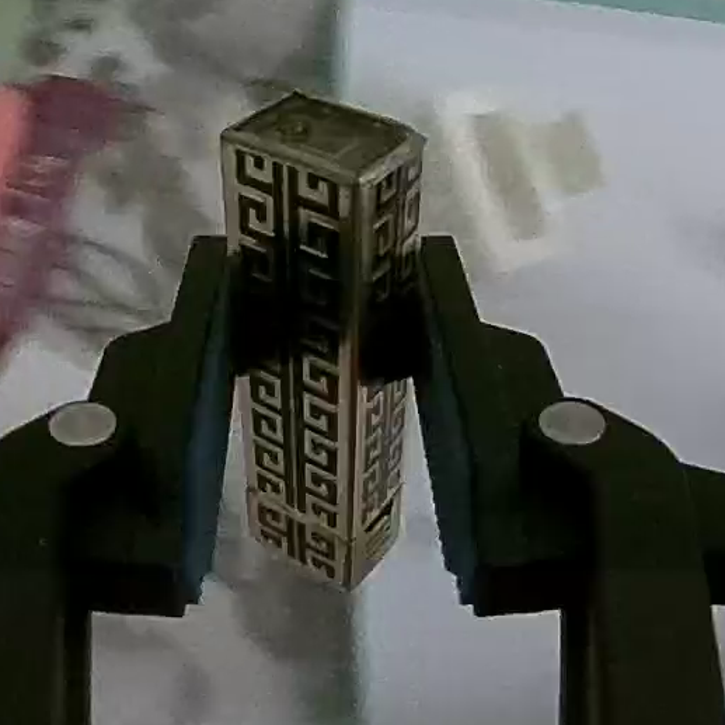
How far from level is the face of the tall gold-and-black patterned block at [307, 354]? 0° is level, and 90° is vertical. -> 61 degrees
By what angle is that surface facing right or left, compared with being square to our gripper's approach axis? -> 29 degrees left
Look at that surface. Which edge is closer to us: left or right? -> the right edge
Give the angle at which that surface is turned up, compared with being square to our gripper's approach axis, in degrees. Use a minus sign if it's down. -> -2
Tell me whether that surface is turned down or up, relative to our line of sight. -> down
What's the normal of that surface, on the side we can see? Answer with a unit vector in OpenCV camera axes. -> [-0.43, 0.54, -0.72]
